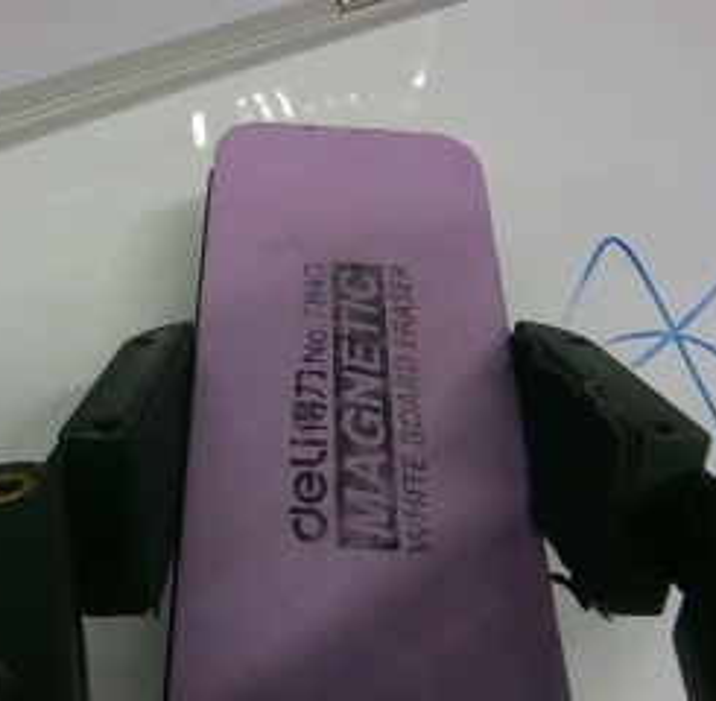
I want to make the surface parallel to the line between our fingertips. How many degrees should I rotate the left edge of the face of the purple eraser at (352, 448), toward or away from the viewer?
Turn it away from the viewer by 4 deg

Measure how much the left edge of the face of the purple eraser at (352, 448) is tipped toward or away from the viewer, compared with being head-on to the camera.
Toward by 9 deg

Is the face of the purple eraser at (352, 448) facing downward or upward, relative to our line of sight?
Up

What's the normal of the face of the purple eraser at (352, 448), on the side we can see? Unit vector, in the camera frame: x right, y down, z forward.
x=0.16, y=-0.42, z=-0.89

